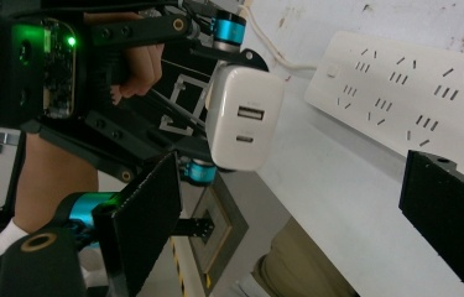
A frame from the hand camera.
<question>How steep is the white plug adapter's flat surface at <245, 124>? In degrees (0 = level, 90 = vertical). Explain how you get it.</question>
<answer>Normal (right, down, forward): (0.10, 0.31, -0.95)
Up: (-0.84, -0.20, -0.50)
Result: 71 degrees.</answer>
